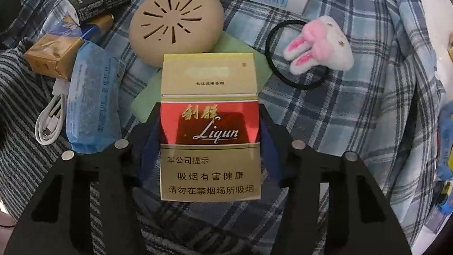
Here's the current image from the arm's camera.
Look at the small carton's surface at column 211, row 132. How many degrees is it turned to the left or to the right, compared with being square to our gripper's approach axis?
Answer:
4° left
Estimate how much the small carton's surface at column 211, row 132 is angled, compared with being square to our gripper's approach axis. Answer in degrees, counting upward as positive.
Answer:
35
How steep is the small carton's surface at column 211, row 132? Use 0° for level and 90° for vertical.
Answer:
8°
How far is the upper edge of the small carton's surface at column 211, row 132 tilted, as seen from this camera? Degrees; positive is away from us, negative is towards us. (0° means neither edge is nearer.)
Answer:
-2
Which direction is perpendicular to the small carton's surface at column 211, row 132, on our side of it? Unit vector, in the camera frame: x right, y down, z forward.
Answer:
(0.05, 0.01, -1.00)
